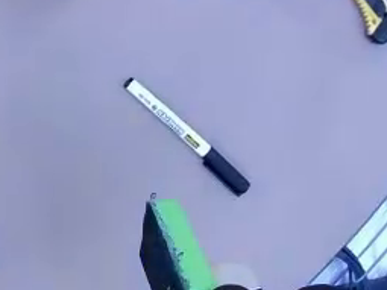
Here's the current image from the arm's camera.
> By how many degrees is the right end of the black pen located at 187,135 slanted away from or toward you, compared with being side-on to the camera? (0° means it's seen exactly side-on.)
12° away.
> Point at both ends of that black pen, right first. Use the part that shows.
245,191 and 127,79
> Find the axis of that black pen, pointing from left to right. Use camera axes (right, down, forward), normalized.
x=0.72, y=0.66, z=0.23
